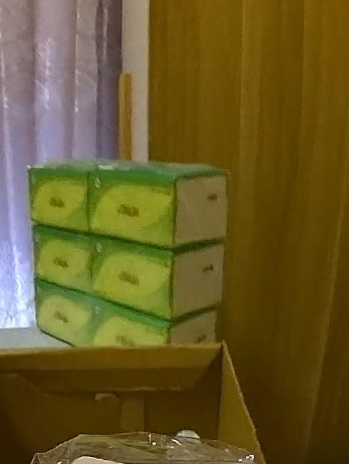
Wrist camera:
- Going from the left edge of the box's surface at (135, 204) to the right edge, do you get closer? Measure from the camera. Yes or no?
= Yes
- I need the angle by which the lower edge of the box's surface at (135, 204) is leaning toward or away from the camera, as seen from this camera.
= Away by 7 degrees
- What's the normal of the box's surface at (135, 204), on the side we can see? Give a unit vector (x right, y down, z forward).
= [-0.64, 0.12, -0.76]
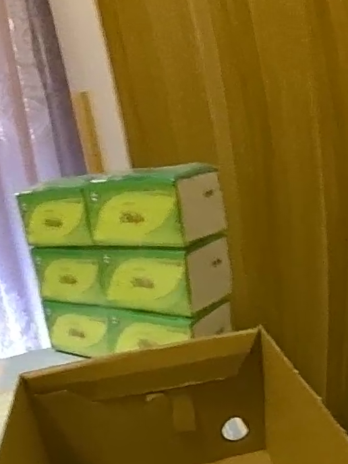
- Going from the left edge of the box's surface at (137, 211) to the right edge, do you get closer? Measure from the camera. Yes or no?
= Yes
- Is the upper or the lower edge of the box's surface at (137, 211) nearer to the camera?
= Upper
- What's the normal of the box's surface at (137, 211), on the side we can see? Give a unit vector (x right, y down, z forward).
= [-0.55, 0.21, -0.81]
